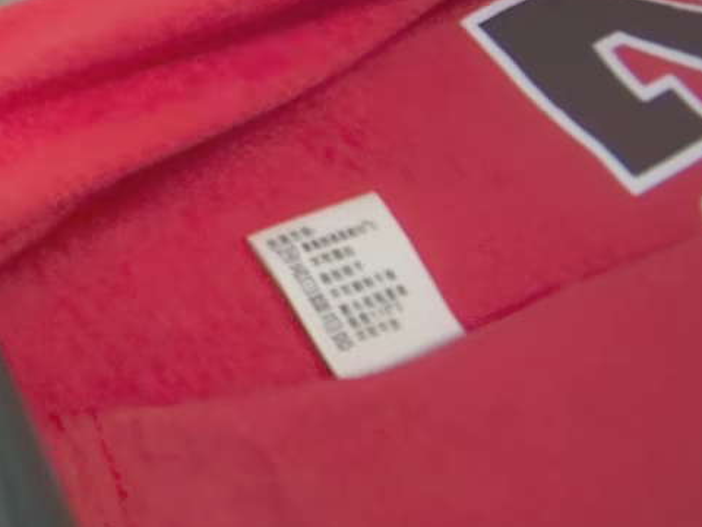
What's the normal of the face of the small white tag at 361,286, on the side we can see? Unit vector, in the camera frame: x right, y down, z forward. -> [0.40, -0.39, -0.83]
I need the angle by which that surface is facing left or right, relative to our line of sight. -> right by 26 degrees
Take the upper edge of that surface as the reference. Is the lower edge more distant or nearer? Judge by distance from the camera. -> nearer
